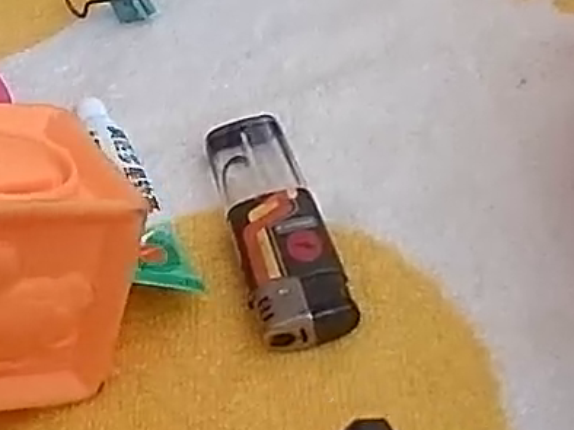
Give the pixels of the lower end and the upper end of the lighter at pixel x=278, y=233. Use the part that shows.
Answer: x=319, y=348 and x=236, y=118
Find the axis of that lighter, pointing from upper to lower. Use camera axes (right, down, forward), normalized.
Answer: (0.23, 0.59, -0.78)
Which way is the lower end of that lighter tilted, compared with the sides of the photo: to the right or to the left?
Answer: right
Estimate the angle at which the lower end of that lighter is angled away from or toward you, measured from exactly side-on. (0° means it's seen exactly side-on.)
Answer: toward by 51 deg
